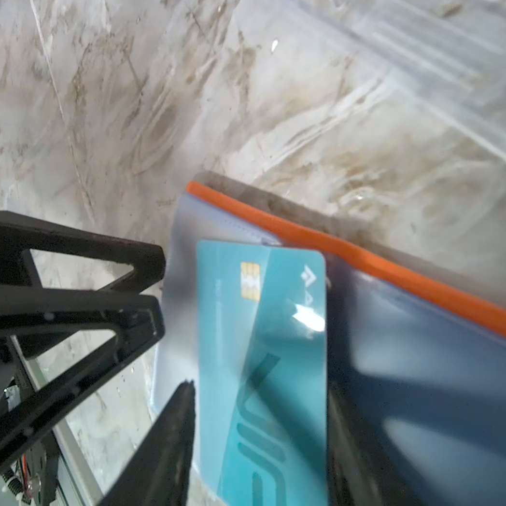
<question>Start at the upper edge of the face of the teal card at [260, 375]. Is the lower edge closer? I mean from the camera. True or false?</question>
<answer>false</answer>
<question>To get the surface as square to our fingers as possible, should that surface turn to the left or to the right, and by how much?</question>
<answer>turn it to the right by 42 degrees</answer>
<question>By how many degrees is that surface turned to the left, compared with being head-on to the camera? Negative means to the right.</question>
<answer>42</answer>
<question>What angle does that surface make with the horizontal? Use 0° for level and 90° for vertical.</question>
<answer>3 degrees</answer>
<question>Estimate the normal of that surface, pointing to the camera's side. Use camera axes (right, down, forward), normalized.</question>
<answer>[-0.64, 0.12, -0.76]</answer>
